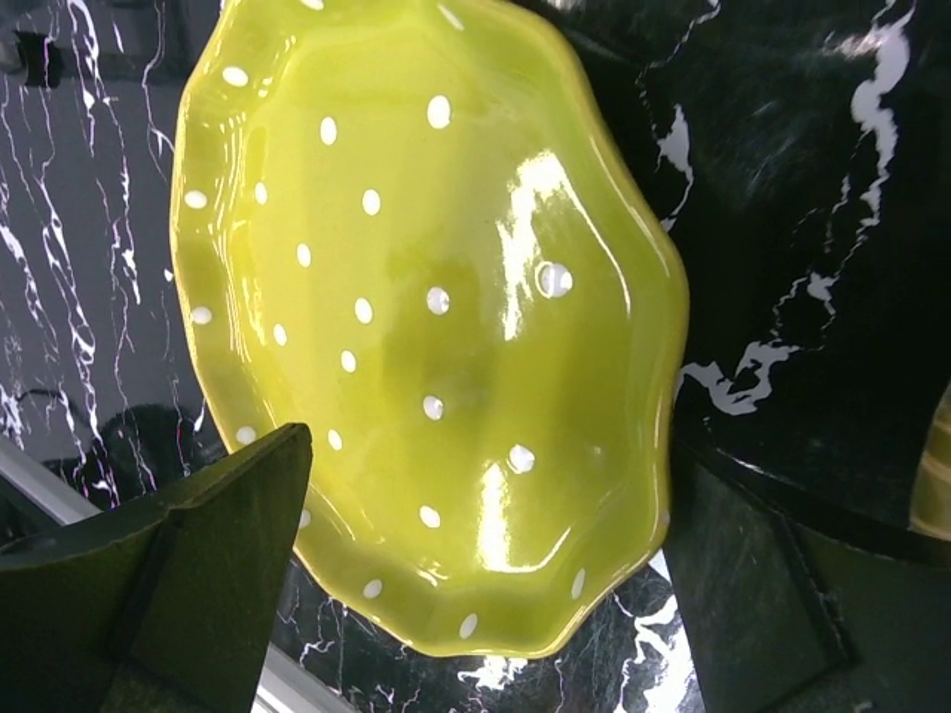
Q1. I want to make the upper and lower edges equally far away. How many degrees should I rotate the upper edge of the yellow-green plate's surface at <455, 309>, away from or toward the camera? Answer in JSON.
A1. {"turn": "away", "degrees": 14}

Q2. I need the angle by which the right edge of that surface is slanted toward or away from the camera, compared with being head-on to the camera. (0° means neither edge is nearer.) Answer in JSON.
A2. {"direction": "toward", "degrees": 41}

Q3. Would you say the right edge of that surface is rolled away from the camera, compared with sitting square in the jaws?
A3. no

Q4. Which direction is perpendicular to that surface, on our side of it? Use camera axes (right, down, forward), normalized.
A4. [-0.62, 0.25, -0.75]

